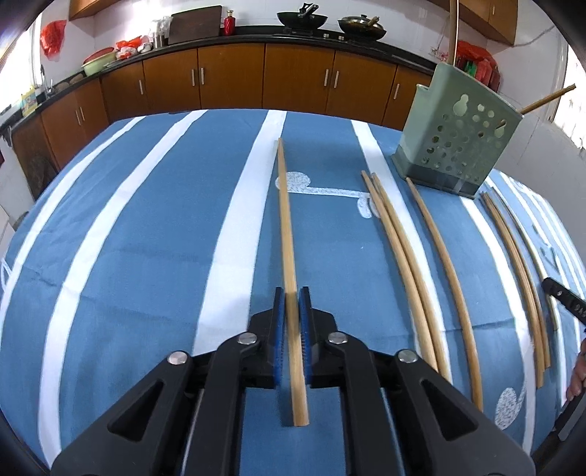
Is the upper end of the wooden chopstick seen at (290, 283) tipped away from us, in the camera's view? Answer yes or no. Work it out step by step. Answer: Ends: upper (280, 137); lower (301, 426)
Axis, lower to upper (right, down, forward): [-0.07, -0.78, 0.62]
Result: yes
